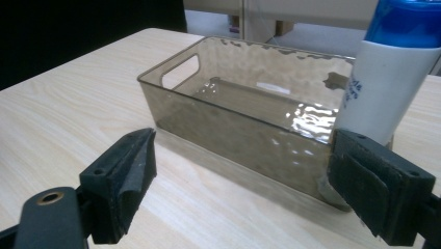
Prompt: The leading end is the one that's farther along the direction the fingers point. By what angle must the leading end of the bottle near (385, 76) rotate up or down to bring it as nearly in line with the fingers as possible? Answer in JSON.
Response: {"turn": "up", "degrees": 71}

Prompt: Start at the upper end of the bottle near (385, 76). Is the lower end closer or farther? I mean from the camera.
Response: Farther.

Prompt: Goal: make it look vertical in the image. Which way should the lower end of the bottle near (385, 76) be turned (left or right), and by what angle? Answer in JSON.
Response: {"turn": "right", "degrees": 23}

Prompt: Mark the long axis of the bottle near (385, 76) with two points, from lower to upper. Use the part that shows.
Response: (360, 137) and (418, 0)

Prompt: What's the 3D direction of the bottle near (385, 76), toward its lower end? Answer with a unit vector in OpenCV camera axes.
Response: [0.05, 0.80, 0.60]

